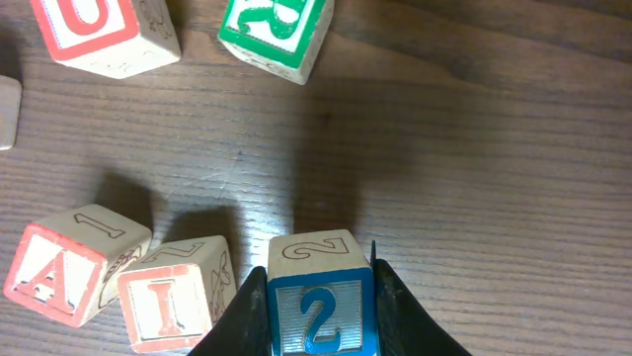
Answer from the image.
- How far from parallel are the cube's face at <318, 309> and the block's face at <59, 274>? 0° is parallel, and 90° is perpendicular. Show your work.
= Normal (right, down, forward): (0.08, 0.10, -0.99)
Other normal: (-0.02, 0.15, -0.99)
Result: 6 degrees.
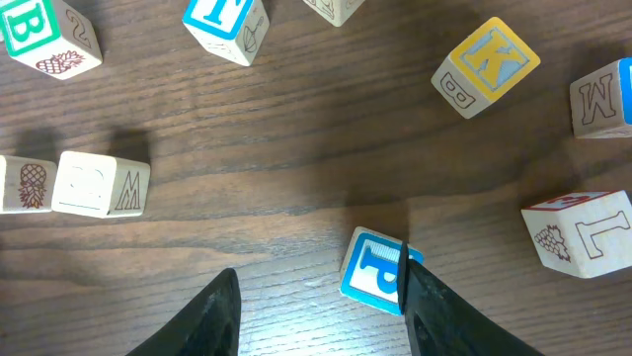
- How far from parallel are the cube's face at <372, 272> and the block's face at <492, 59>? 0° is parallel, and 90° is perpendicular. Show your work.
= Normal (right, down, forward): (-0.08, -0.07, -0.99)
Other normal: (-0.08, -0.08, -0.99)
Result: 1 degree.
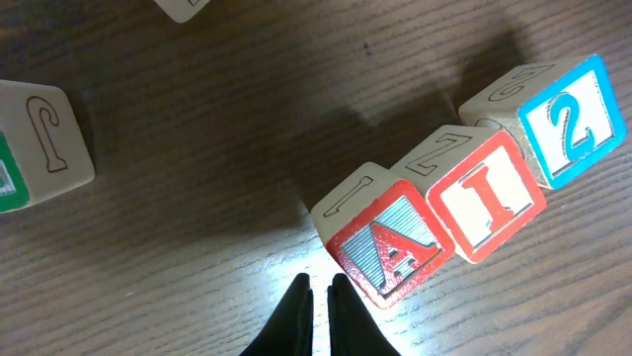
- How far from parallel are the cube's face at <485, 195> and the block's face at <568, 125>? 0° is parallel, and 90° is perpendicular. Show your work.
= Normal (right, down, forward): (0.14, 0.20, -0.97)
Other normal: (0.15, 0.18, -0.97)
Result: 1 degree.
